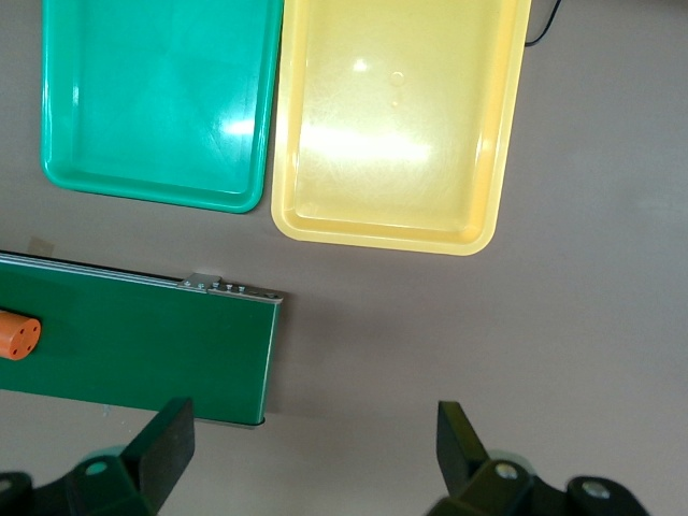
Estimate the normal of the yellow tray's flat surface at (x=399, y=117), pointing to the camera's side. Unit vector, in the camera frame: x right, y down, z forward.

x=0.02, y=0.18, z=-0.98

